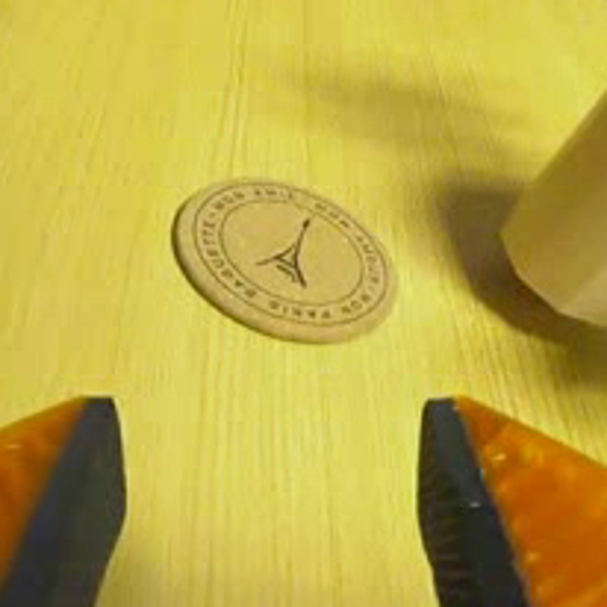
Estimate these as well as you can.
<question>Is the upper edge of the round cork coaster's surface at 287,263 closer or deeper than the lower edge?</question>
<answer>Deeper.</answer>
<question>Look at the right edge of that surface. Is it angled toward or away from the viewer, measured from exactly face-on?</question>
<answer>Away.</answer>
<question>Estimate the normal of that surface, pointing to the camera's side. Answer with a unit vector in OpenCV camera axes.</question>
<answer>x=0.38, y=-0.58, z=-0.72</answer>
